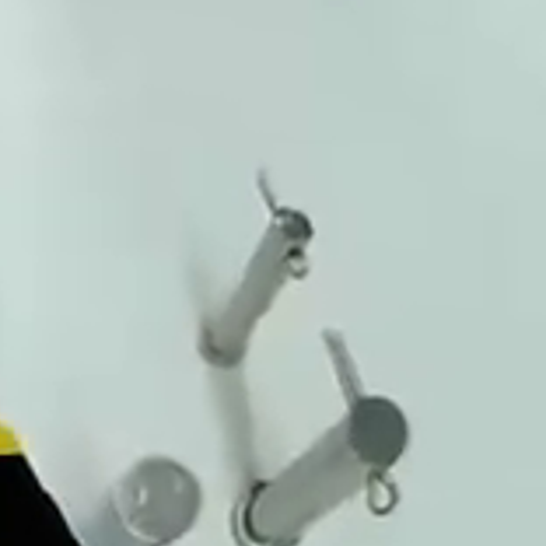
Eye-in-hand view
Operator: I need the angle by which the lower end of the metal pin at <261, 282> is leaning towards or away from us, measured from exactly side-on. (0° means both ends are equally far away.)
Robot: 47° away
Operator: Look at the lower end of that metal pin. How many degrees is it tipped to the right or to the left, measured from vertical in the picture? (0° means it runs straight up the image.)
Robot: 32° left
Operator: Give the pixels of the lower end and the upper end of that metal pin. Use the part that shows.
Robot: <209, 359> and <308, 202>
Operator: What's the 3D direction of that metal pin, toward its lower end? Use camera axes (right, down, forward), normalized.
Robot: x=-0.38, y=0.59, z=0.71
